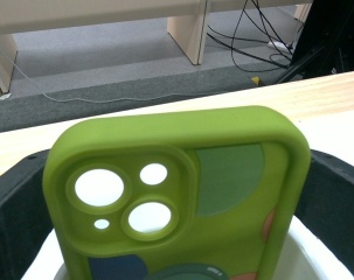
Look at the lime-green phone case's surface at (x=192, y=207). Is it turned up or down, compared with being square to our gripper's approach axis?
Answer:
down
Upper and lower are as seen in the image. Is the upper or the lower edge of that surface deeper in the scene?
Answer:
lower
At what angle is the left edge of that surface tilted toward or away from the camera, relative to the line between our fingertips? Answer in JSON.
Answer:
{"direction": "toward", "degrees": 5}
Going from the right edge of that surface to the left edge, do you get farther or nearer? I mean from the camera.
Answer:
nearer
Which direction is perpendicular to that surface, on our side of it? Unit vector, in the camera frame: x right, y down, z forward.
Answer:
x=0.17, y=0.44, z=-0.88
